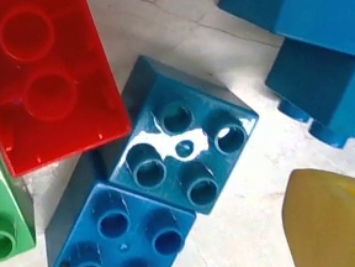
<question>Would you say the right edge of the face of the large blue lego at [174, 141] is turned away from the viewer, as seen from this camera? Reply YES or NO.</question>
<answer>YES</answer>
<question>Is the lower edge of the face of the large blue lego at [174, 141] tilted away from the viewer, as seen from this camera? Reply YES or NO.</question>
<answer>YES</answer>
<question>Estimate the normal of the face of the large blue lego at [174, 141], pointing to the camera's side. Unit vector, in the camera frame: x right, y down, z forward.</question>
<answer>[0.27, 0.40, -0.87]</answer>
